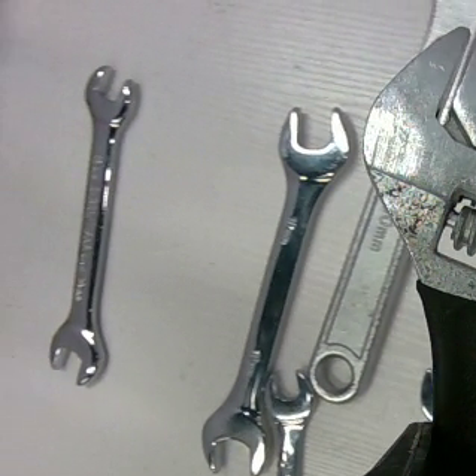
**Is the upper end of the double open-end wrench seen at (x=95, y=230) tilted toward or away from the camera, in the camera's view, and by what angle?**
Toward by 4°.

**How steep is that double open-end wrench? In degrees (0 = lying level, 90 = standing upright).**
0°.

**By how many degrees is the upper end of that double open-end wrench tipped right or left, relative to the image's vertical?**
Right by 8°.

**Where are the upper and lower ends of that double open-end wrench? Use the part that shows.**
(x=117, y=69) and (x=75, y=384)

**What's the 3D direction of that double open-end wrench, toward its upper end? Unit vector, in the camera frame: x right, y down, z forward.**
(0.19, -0.98, -0.04)

